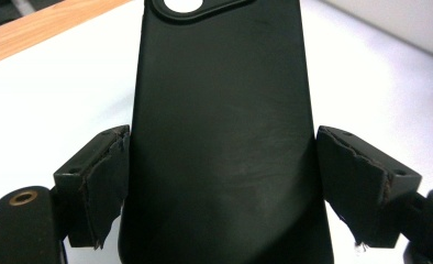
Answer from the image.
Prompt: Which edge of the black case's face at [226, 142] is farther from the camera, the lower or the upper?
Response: The upper edge.

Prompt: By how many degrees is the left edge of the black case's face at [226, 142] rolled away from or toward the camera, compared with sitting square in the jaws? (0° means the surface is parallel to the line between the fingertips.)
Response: Away from the camera by 3 degrees.

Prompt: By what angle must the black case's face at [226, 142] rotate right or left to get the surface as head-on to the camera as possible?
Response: Turn it left by 3 degrees.

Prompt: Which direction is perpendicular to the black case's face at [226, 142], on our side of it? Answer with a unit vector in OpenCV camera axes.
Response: [0.01, -0.28, -0.96]

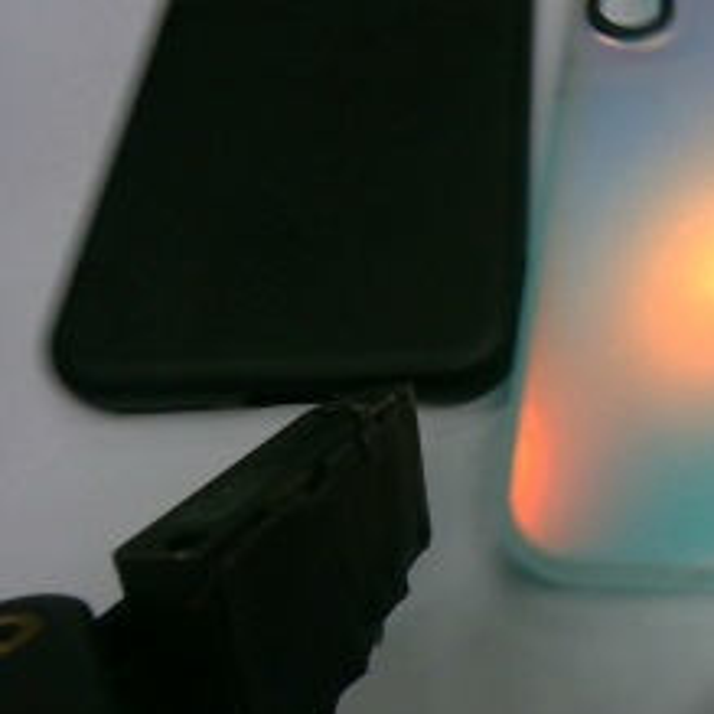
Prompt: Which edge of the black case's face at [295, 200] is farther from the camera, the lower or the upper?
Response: The upper edge.

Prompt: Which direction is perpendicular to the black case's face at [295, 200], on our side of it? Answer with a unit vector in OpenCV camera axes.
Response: [-0.33, -0.44, -0.84]

